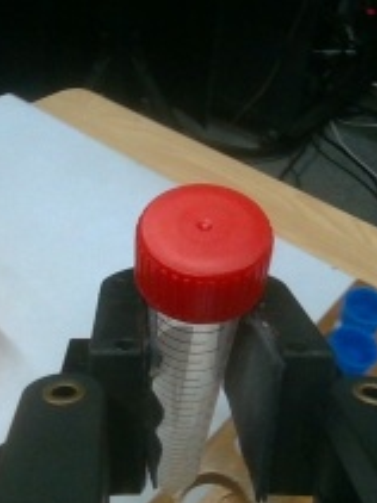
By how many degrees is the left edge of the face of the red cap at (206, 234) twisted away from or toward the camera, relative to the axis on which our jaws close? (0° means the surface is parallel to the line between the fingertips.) 2° toward
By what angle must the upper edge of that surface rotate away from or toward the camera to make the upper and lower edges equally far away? turn it 41° toward the camera
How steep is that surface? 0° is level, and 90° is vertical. 10°
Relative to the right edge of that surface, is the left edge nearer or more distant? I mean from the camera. nearer
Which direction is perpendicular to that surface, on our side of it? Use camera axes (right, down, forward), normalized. [0.11, -0.63, -0.77]
